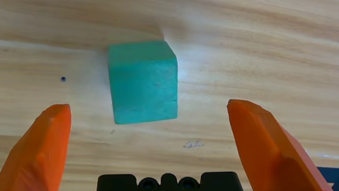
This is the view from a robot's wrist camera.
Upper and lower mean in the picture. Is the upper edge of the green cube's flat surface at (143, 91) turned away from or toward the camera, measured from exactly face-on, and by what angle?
25° toward the camera

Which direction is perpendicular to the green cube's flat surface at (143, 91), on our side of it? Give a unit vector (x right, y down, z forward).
(0.18, 0.43, -0.88)

